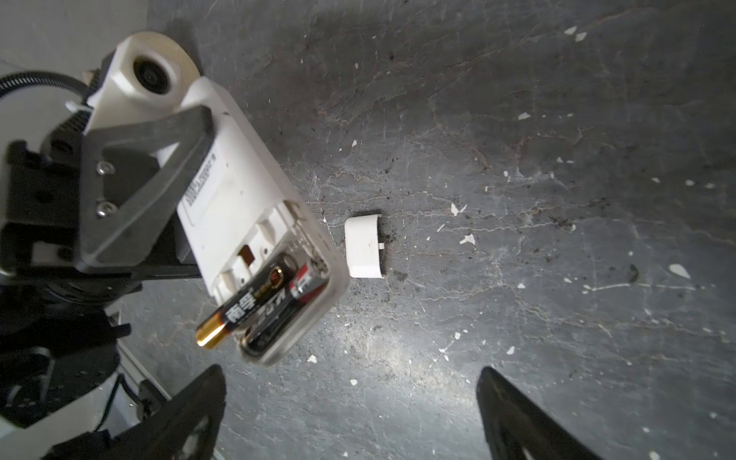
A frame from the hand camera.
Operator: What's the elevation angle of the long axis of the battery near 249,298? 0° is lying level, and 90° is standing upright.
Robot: 19°
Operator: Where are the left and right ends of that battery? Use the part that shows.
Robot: 197,344 and 293,259
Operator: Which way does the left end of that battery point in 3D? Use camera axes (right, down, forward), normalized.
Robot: (-0.77, 0.63, 0.02)
